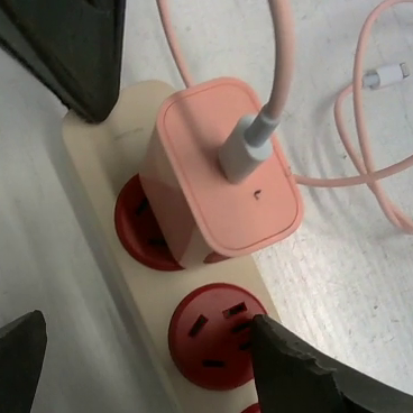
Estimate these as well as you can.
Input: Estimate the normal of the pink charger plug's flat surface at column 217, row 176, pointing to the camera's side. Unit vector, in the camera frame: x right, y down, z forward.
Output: (0.22, -0.21, -0.95)
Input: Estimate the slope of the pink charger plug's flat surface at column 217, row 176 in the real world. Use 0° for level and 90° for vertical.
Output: 2 deg
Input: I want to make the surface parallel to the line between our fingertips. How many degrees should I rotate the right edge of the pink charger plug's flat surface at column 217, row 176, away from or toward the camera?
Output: turn it toward the camera by 8 deg
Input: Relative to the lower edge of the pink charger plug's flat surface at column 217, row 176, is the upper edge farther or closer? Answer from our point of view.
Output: farther
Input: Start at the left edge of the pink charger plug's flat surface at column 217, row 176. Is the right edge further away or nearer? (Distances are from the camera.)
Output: further away
